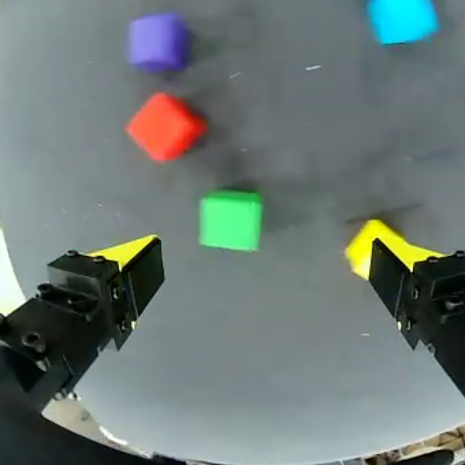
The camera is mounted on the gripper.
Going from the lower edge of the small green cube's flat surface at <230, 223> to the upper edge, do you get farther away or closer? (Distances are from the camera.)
Closer.
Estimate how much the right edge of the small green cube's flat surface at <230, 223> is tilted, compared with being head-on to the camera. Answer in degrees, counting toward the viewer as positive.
13
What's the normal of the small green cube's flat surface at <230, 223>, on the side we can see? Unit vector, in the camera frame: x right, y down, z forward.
x=-0.20, y=0.29, z=-0.94
